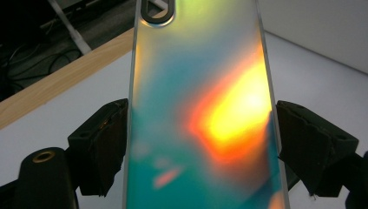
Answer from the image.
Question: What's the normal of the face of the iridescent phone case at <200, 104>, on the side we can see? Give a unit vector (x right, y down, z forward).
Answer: x=0.00, y=-0.23, z=-0.97

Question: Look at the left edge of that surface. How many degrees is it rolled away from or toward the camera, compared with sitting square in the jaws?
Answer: 0 deg.

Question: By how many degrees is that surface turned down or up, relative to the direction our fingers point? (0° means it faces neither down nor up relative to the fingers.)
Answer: 31 deg up.

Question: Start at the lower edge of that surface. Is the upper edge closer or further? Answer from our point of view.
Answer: Further.

